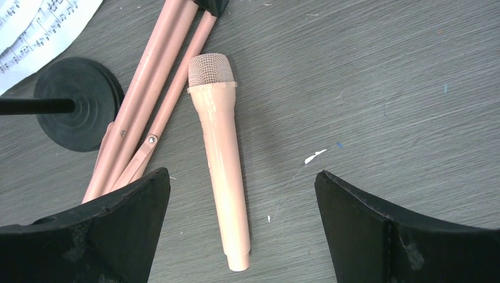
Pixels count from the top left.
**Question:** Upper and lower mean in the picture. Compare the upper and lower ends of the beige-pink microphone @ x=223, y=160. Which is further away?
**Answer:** the lower end

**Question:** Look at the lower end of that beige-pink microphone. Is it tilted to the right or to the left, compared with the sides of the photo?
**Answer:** to the right

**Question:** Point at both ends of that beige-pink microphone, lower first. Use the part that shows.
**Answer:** x=241, y=270 and x=207, y=53

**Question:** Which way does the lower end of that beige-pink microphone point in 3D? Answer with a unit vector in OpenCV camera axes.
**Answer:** [0.13, 0.97, 0.20]

